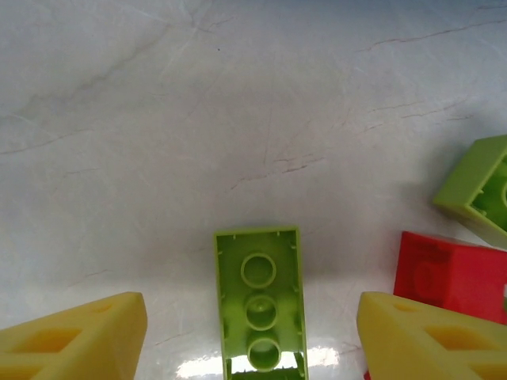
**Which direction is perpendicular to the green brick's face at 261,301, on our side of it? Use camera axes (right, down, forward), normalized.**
[0.06, 0.04, -1.00]

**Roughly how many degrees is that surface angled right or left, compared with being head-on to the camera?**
5 degrees right

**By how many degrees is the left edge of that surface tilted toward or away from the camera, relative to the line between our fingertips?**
3 degrees toward

